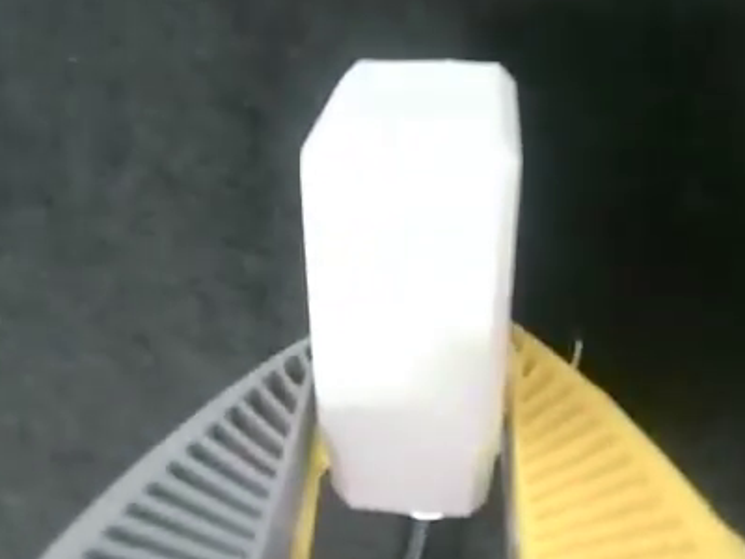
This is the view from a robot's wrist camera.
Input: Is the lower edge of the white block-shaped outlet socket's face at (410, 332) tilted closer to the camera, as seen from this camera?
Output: No.
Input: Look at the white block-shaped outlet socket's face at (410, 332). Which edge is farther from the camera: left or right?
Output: Left.
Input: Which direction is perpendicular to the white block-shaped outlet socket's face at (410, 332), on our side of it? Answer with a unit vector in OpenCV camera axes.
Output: x=-0.16, y=0.53, z=-0.83
